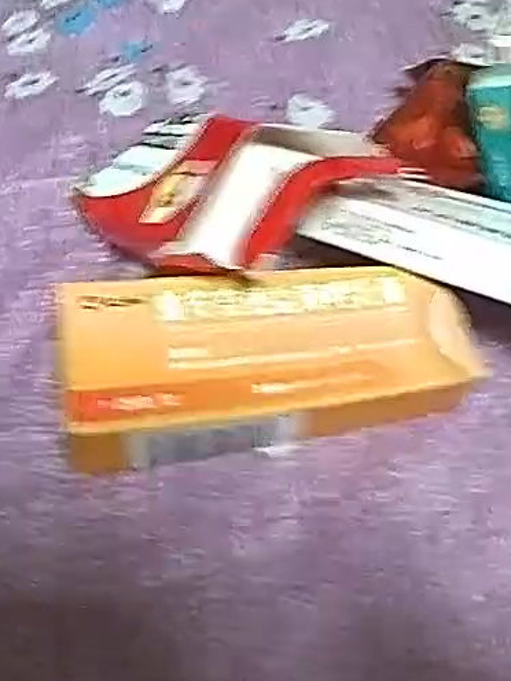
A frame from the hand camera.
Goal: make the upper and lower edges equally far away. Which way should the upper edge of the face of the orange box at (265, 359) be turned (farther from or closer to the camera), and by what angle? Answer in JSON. {"turn": "closer", "degrees": 35}
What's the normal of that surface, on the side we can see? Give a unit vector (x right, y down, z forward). [0.10, -0.59, -0.80]
